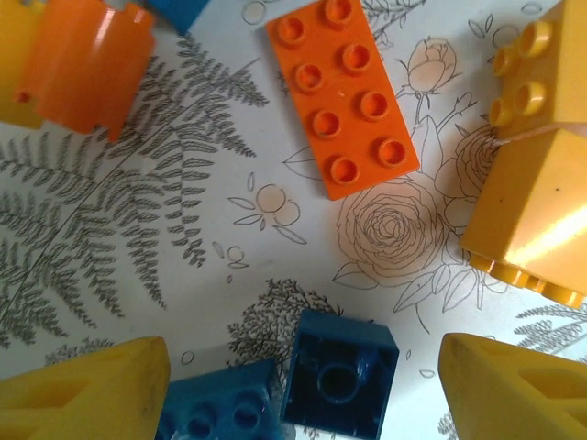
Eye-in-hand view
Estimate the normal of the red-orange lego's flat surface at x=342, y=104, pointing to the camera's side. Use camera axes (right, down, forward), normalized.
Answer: (-0.15, 0.08, -0.98)
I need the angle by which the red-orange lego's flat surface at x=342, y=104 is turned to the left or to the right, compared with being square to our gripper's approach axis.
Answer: Left by 8 degrees.
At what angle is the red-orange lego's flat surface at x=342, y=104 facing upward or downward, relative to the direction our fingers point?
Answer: Up by 21 degrees.
